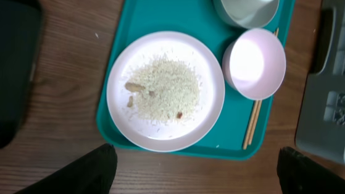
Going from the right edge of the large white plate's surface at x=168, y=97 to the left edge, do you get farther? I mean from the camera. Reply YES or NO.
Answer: NO
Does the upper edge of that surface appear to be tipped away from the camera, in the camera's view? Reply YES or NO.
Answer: NO
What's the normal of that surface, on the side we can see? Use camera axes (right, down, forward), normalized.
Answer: (0.25, 0.17, -0.95)
